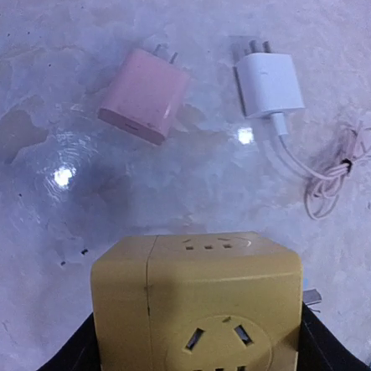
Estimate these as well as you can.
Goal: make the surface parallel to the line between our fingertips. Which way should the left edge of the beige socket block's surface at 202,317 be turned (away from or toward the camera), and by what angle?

Turn it away from the camera by 3 degrees

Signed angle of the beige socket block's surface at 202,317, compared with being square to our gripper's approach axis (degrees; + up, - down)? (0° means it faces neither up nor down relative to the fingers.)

30

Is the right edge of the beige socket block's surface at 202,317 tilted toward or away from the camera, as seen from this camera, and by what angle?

Away by 5 degrees

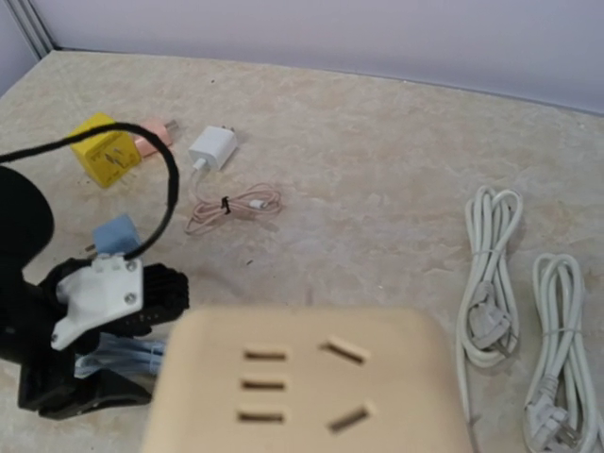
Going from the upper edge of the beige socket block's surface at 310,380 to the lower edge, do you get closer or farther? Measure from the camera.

Closer

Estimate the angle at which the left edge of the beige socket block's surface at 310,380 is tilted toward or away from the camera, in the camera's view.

0 degrees

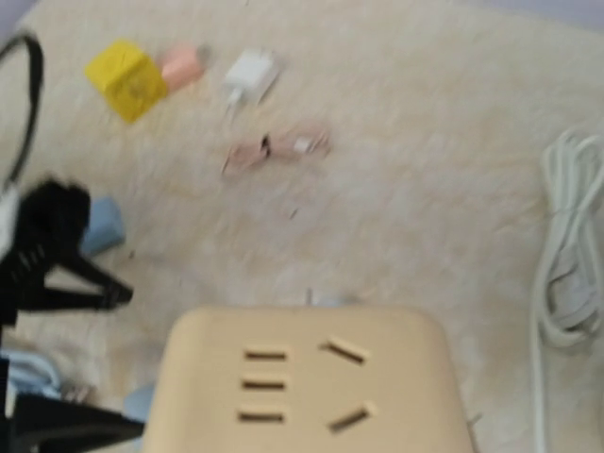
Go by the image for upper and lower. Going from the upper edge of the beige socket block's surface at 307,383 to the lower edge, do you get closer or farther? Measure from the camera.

Closer

